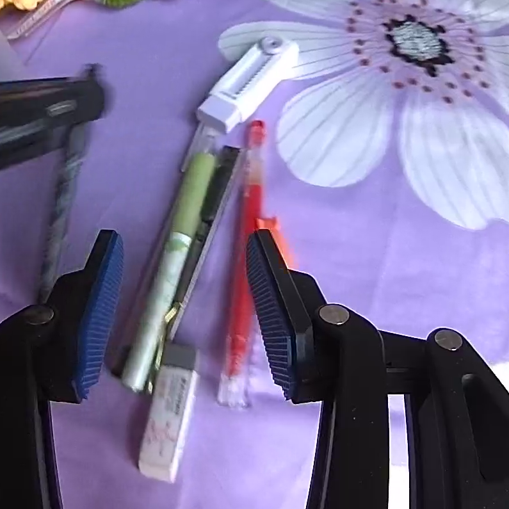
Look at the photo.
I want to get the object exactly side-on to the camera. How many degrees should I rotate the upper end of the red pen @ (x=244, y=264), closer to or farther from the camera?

Turn it 18° closer to the camera.

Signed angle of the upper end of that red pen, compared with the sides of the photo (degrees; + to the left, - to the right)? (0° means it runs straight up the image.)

-5

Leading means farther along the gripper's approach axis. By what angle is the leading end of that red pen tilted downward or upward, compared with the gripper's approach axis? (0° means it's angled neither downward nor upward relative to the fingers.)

42° upward.

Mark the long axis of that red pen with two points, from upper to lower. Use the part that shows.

(x=255, y=120) and (x=227, y=406)

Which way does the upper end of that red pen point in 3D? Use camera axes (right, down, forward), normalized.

(0.07, -0.95, 0.29)

